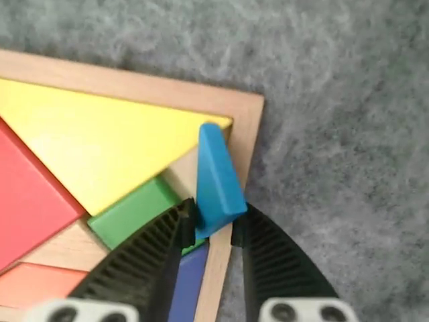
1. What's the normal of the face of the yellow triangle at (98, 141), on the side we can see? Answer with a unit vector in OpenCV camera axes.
x=-0.01, y=0.29, z=-0.96
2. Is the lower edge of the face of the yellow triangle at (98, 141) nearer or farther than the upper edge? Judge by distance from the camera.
farther
